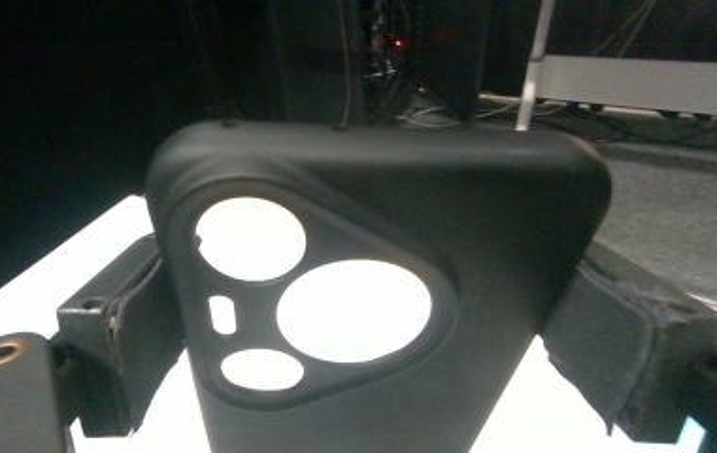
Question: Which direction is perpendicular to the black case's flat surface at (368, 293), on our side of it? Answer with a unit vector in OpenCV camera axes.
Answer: [0.11, 0.47, -0.87]

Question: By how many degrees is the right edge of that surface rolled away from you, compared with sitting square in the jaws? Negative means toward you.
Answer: 1

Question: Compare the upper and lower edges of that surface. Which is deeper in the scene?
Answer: the lower edge

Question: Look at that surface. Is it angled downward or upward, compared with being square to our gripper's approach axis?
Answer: downward

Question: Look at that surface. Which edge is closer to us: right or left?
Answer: the left edge

